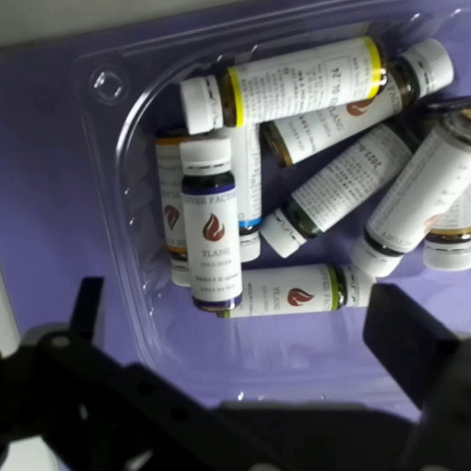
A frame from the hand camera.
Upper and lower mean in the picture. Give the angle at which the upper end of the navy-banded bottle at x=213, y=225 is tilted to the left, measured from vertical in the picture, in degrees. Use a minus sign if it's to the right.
4
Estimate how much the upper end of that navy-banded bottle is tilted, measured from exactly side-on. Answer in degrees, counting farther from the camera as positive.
-17
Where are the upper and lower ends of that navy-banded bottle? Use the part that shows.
x=207, y=137 and x=218, y=312
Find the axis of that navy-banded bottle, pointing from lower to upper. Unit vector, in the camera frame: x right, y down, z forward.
x=-0.05, y=-0.95, z=-0.30
